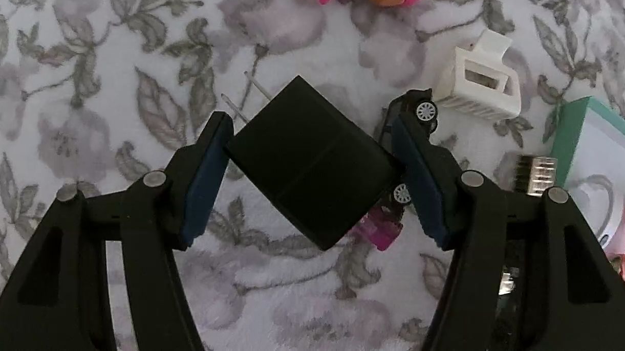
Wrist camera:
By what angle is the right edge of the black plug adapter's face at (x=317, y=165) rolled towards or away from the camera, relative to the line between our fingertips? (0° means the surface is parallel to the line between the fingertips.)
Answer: 2° towards.
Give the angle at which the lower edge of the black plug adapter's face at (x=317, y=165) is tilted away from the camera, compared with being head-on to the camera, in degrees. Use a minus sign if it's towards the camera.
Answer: 3
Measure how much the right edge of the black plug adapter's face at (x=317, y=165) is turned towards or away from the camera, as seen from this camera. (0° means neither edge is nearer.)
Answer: 0°.
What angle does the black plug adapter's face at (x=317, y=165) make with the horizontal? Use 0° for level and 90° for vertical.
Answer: 4°.
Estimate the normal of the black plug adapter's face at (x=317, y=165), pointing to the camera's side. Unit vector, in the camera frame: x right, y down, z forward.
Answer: x=-0.01, y=0.09, z=-1.00
